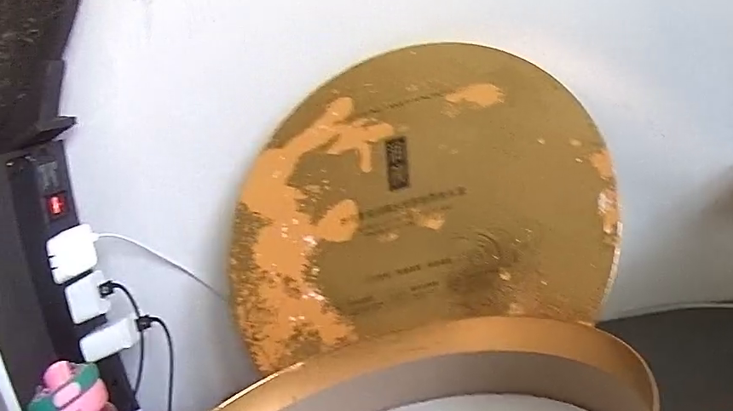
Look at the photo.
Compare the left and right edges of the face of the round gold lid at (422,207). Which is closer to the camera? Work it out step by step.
Normal (right, down, forward): [-0.37, -0.19, -0.91]
Result: Right.
